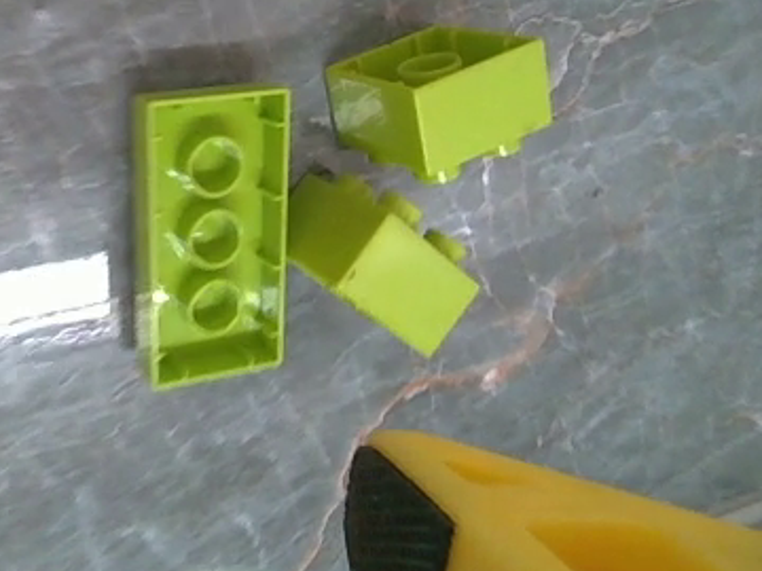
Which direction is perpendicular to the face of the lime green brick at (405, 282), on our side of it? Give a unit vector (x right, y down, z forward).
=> (0.58, 0.36, -0.73)
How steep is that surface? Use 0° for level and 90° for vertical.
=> 0°.
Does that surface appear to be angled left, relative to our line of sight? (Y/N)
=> N
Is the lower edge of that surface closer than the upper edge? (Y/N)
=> N
